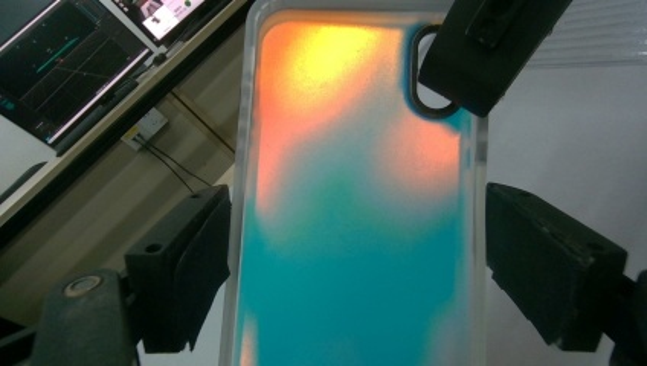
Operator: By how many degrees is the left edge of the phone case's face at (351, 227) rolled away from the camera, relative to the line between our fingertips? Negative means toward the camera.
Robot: 3
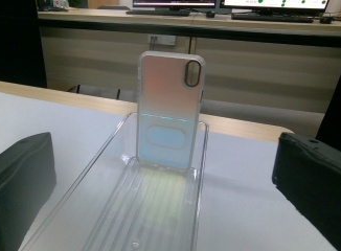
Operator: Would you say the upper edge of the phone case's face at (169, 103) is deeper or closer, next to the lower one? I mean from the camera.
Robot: Closer.
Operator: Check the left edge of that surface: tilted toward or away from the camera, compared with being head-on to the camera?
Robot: Away from the camera.
